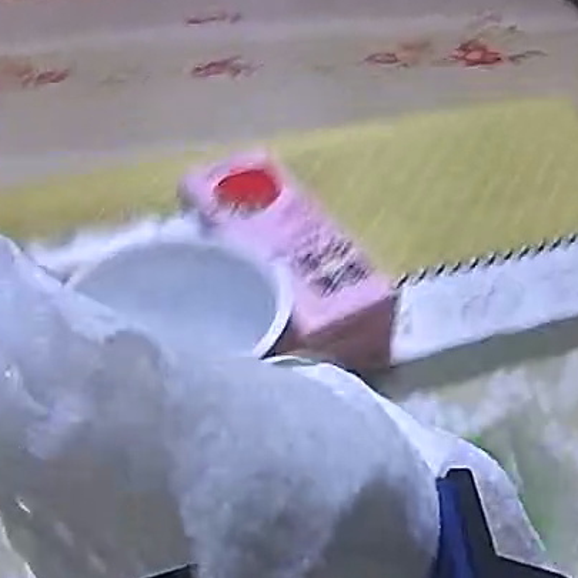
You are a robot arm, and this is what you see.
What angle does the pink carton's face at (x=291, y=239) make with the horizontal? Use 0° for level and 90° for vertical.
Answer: 9 degrees.
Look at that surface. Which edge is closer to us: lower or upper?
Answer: The lower edge.
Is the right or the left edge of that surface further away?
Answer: The right edge.
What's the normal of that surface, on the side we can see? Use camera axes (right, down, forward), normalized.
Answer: x=0.12, y=-0.70, z=-0.71
